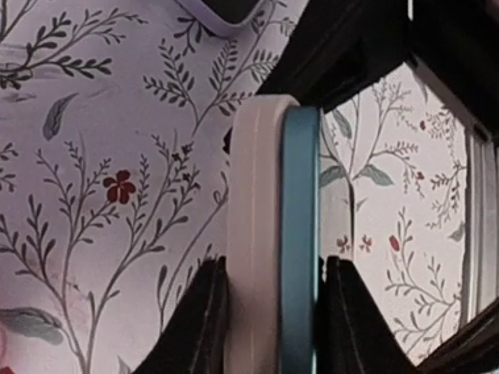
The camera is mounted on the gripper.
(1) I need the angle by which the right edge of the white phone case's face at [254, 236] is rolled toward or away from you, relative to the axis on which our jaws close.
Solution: toward by 12 degrees
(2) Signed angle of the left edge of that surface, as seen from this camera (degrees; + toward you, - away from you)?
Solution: -15
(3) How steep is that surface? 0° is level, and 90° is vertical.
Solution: 49 degrees
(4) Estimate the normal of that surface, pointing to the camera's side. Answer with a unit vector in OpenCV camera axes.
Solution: (-0.26, -0.14, -0.95)
